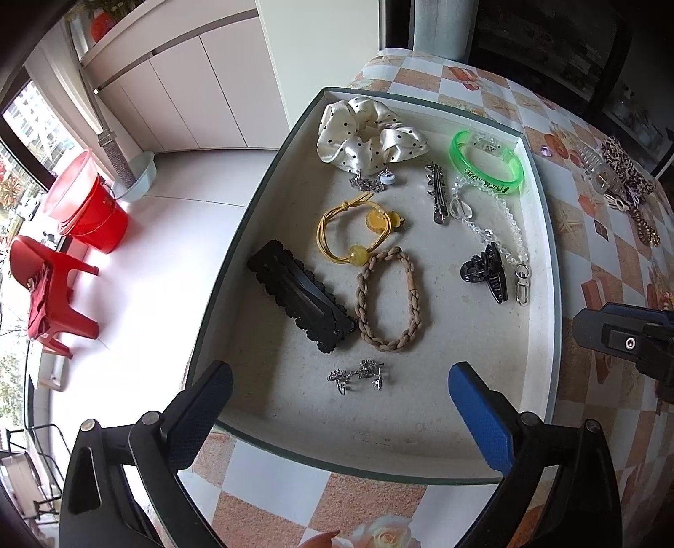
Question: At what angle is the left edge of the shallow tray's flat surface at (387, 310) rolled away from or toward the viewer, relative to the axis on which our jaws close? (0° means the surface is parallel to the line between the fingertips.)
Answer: 3 degrees away

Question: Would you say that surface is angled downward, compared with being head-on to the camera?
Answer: No

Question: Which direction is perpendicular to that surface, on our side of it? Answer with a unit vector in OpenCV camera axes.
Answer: [-0.05, -0.37, -0.93]

